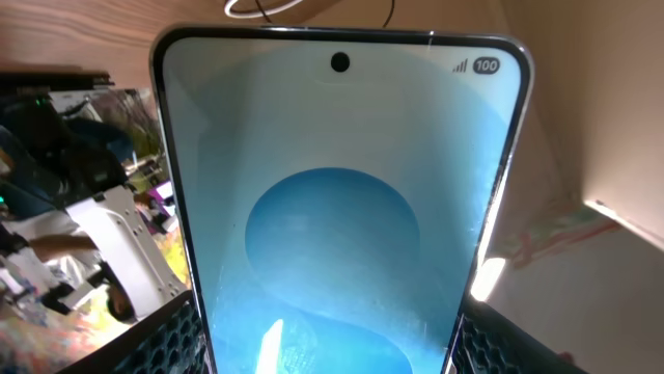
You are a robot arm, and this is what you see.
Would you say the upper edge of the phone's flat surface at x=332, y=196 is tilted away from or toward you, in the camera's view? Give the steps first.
Normal (right, down, forward): (-0.03, 0.43, -0.90)
Result: toward

